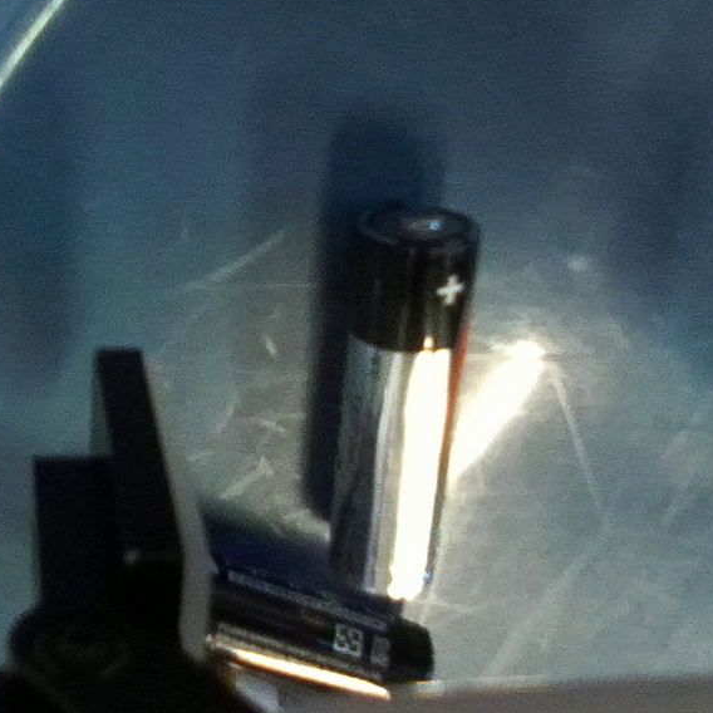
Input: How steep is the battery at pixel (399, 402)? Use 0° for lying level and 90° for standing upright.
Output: 2°
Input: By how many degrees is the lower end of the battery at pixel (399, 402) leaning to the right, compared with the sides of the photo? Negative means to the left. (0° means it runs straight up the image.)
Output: -5
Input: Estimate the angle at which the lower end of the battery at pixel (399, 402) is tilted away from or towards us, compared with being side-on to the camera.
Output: 27° away
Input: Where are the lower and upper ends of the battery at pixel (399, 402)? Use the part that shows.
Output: (381, 597) and (417, 207)
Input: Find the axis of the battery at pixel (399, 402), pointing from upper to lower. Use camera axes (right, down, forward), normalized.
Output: x=-0.07, y=0.91, z=0.41
